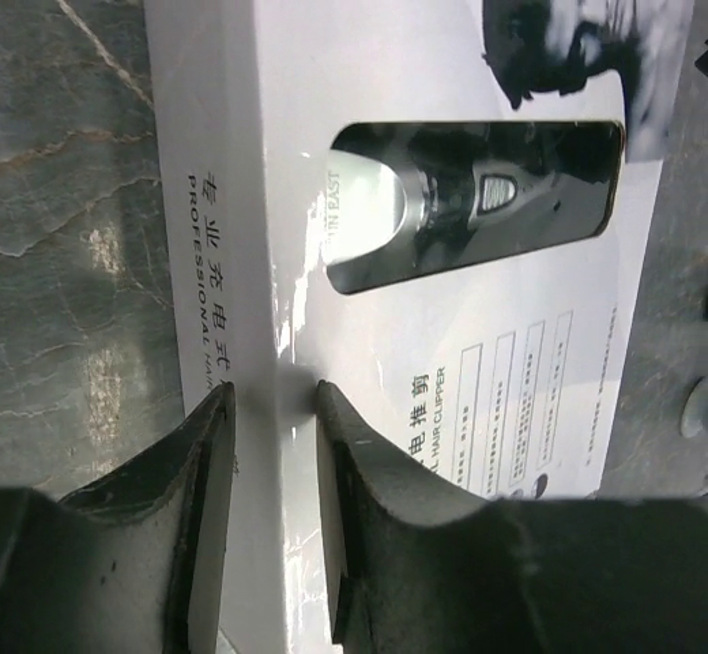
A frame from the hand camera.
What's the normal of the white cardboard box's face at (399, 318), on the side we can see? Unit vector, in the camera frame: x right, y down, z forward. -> x=0.66, y=0.25, z=-0.71
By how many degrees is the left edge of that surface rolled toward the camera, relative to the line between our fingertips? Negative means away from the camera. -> 34
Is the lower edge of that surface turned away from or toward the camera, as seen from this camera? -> away from the camera
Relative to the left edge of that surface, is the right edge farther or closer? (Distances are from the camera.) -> farther
